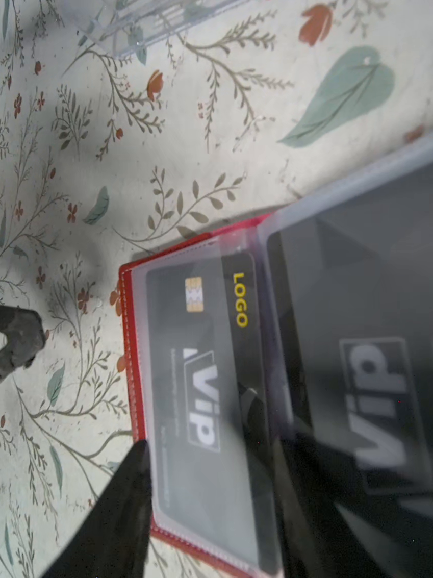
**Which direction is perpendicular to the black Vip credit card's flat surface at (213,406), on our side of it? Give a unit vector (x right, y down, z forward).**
x=-0.69, y=-0.01, z=-0.72

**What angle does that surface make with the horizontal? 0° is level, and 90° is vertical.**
3°

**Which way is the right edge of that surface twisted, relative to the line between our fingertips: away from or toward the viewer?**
Toward the viewer

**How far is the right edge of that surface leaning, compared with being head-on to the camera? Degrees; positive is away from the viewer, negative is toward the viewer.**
-45

